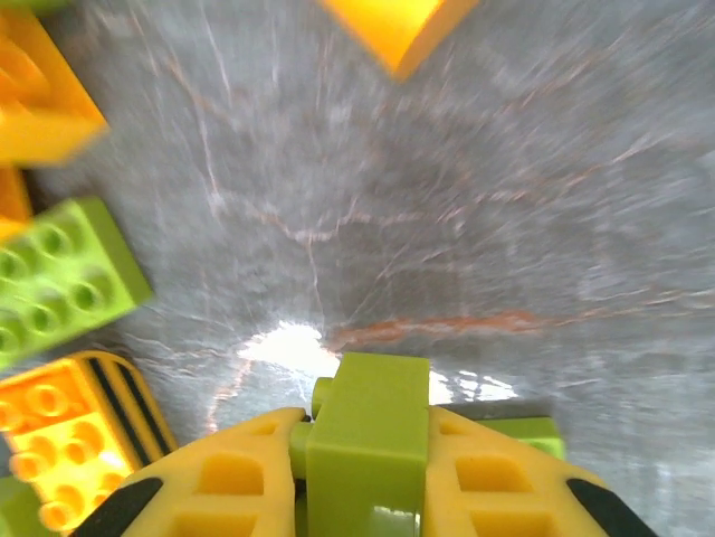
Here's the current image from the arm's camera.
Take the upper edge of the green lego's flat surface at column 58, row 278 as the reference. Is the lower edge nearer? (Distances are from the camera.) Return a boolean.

false

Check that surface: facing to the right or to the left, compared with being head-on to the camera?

left

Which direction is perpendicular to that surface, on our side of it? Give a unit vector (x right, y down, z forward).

x=-0.13, y=0.26, z=-0.96

